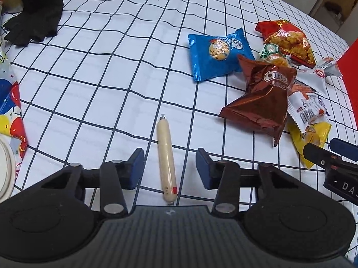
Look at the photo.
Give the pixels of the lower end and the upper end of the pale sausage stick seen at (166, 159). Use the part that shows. (170, 204) and (162, 114)
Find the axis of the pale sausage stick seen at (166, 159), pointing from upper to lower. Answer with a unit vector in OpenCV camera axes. (0.11, 0.93, -0.35)
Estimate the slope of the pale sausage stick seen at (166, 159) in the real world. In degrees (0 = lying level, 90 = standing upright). 1°.
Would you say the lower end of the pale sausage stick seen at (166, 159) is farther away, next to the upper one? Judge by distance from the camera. No.
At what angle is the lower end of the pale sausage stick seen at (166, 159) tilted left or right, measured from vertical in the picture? 5° right.
